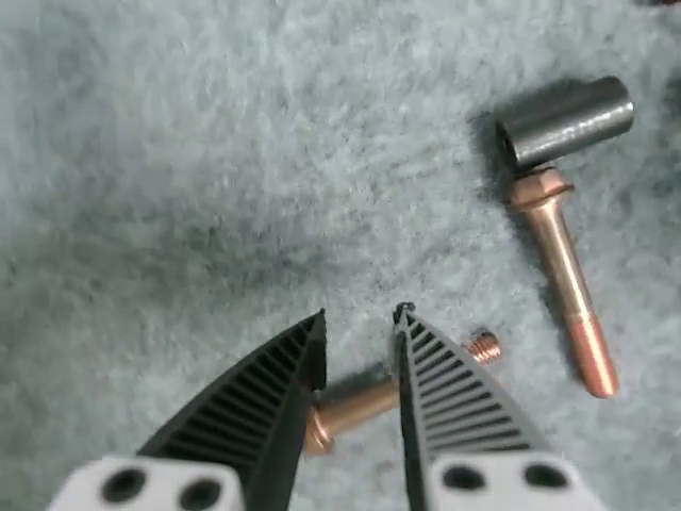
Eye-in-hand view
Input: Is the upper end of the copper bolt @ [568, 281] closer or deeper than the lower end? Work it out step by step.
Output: Ends: upper [532, 173]; lower [605, 397]
Axis, lower to upper (right, down, forward): [-0.35, -0.93, -0.11]
Result: Closer.
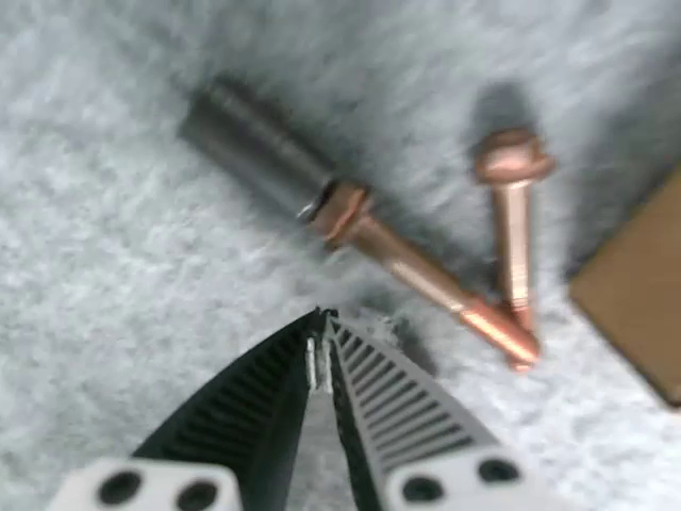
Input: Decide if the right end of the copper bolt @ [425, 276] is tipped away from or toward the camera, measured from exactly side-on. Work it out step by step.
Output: Ends: right [537, 358]; left [323, 201]
Axis, left to right (right, down, forward): [0.79, 0.55, 0.27]
Result: Away from the camera.
